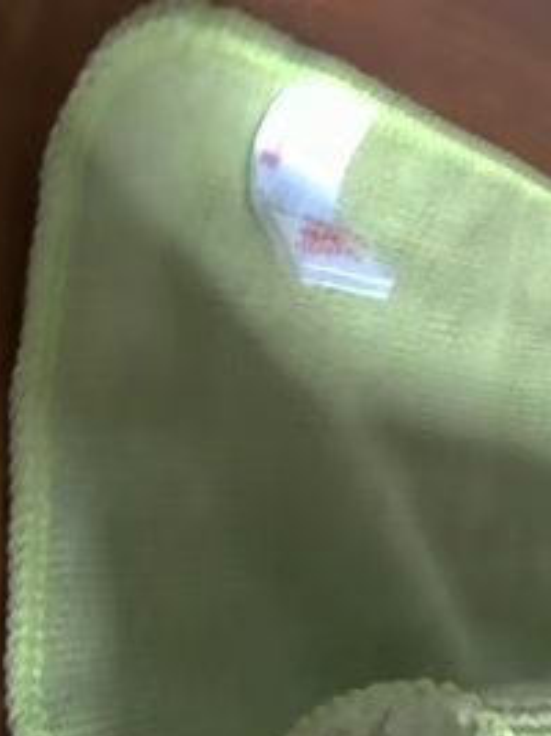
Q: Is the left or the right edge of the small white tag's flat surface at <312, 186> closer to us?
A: the left edge
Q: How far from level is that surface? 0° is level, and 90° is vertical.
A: 3°
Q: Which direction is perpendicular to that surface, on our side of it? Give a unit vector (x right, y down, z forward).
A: (0.56, -0.01, -0.83)
